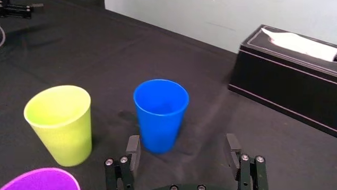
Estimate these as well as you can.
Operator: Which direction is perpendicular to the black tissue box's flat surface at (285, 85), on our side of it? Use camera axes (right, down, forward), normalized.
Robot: [-0.60, 0.51, -0.62]
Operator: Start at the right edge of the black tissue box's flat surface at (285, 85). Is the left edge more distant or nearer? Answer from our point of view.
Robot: more distant
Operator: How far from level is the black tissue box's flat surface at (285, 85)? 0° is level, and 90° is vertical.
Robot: 89 deg
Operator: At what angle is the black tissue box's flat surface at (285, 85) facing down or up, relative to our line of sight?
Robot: 30 deg down
